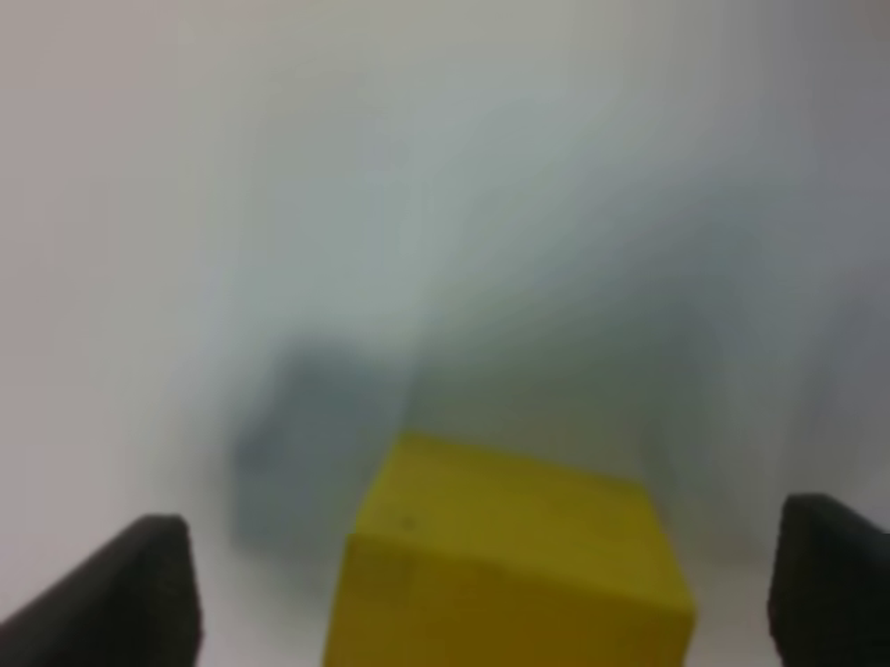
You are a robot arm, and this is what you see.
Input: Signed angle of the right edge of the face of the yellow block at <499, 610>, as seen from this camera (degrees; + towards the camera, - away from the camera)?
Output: 0
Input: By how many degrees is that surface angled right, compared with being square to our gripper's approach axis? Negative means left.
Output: -6
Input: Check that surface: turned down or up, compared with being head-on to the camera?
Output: Down.
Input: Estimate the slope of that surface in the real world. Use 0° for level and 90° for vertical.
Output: 2°.
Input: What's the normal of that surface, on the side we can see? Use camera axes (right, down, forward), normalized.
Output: x=-0.06, y=0.11, z=-0.99
